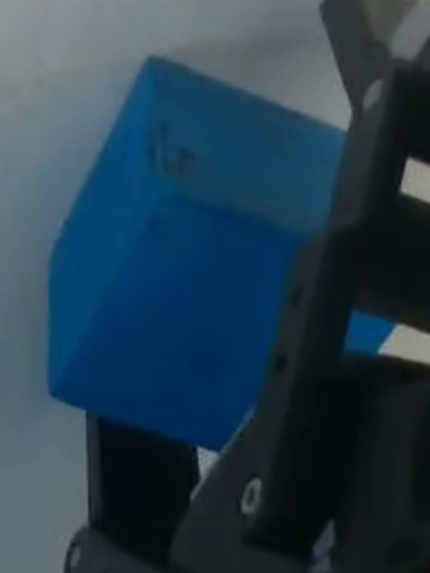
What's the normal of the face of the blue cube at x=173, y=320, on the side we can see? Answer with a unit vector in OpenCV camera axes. (0.02, 0.53, -0.85)
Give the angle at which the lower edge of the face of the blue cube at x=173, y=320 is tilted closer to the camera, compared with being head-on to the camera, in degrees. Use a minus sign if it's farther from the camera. -34
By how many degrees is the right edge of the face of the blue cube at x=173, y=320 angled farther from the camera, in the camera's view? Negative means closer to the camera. 0
